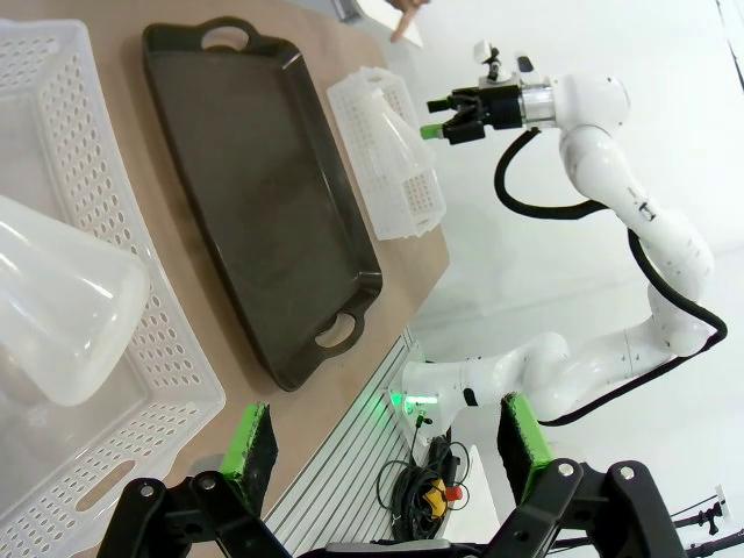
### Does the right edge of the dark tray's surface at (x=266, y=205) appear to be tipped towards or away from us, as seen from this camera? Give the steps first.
Normal (right, down, forward): (0.87, -0.19, -0.45)
Result: away

